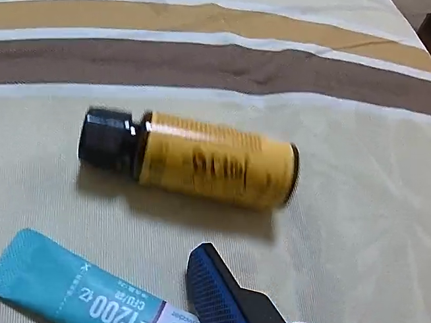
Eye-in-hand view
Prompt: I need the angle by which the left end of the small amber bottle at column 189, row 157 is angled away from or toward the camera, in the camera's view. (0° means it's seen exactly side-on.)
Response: toward by 6 degrees

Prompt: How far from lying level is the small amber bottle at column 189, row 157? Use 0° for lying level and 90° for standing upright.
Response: 2 degrees

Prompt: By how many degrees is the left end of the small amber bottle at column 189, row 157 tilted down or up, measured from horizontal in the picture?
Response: up by 14 degrees

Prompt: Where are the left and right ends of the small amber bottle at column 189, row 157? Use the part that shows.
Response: column 81, row 131 and column 295, row 185

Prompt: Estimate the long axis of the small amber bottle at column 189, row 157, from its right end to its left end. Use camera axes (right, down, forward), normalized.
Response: [-0.96, -0.24, -0.16]

